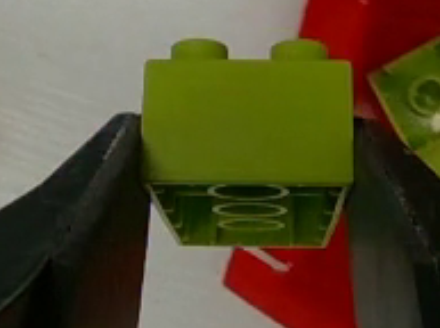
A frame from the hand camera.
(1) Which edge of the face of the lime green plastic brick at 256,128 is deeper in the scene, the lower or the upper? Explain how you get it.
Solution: Normal (right, down, forward): x=-0.07, y=-0.22, z=-0.97
Result: the upper edge
